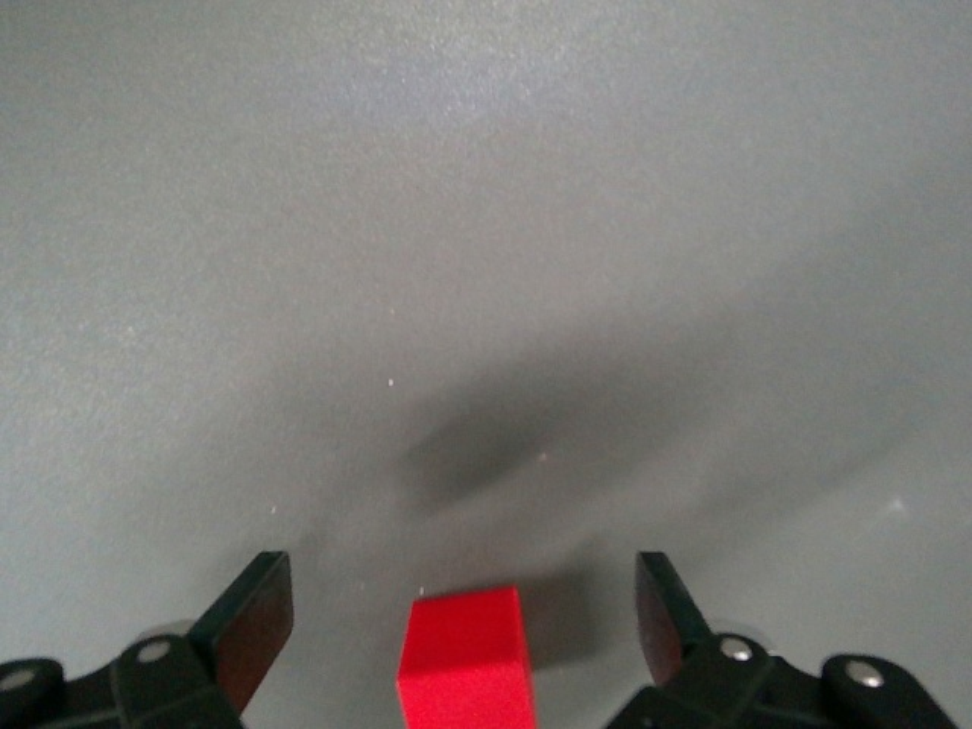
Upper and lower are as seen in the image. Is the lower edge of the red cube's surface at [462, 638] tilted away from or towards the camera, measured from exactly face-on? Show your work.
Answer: Normal (right, down, forward): x=-0.18, y=-0.97, z=-0.14
Result: towards
